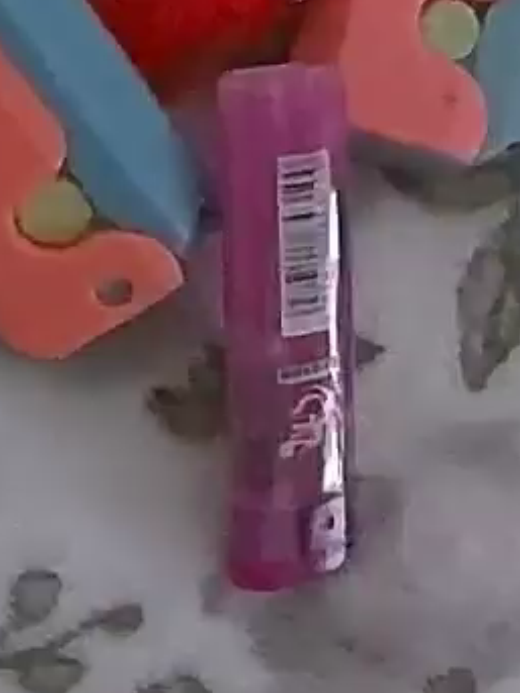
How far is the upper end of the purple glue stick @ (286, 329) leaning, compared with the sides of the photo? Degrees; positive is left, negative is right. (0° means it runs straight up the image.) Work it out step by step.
Ends: upper (276, 63); lower (286, 591)
Result: 1
